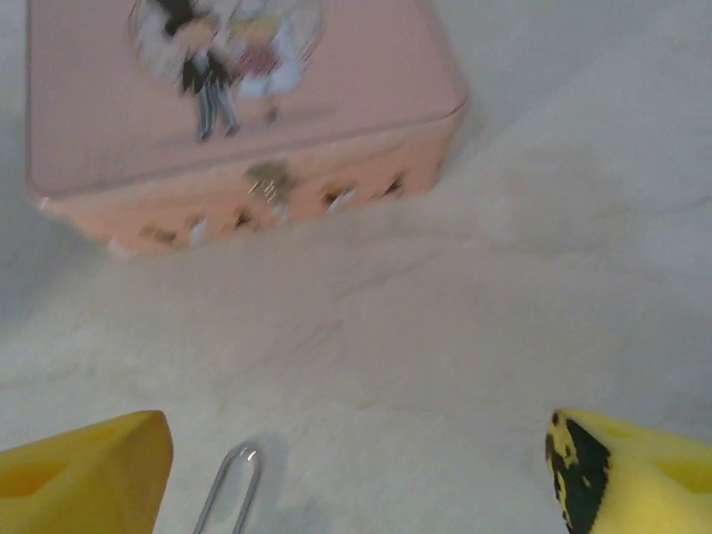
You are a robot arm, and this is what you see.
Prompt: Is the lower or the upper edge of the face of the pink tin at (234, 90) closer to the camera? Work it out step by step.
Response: Normal (right, down, forward): [0.02, -0.35, -0.94]
Result: The lower edge.

